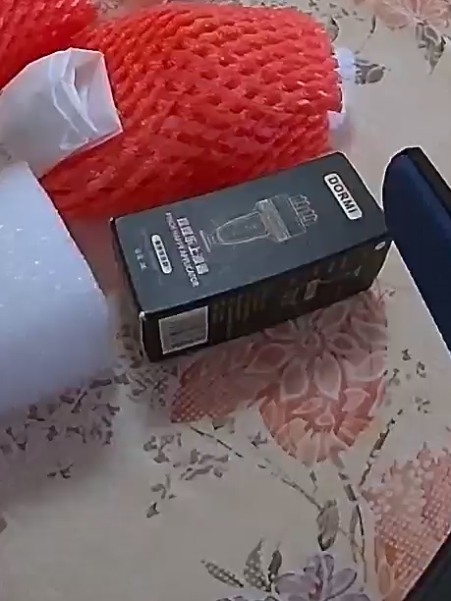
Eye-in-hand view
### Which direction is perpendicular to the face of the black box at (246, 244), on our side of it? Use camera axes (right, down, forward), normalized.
x=0.02, y=-0.46, z=-0.89

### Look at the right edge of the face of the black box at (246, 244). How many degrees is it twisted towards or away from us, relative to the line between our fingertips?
4 deg towards

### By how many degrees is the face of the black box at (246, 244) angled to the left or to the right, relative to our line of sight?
3 deg right

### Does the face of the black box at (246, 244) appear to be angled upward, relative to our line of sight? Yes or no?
yes

